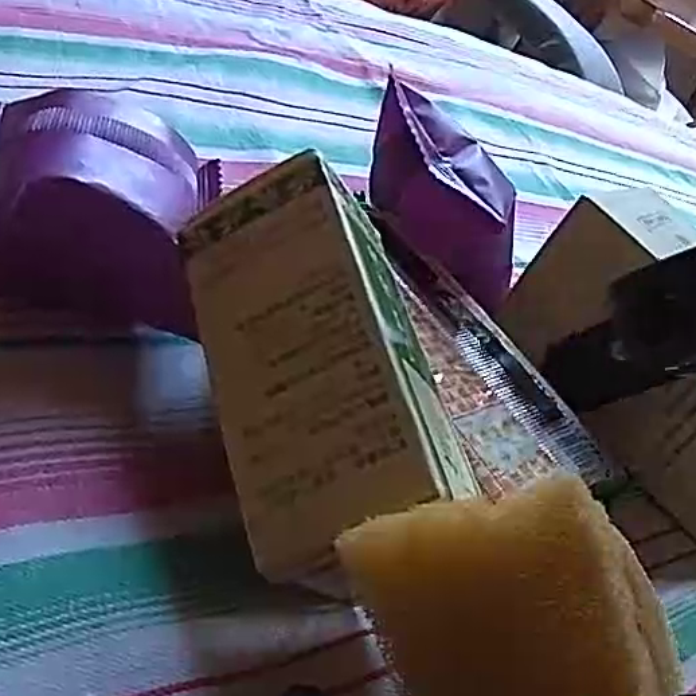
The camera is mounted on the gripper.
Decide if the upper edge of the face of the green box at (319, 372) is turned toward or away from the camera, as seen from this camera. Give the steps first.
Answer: Normal (right, down, forward): x=-0.36, y=-0.39, z=-0.85
Result: Away from the camera.
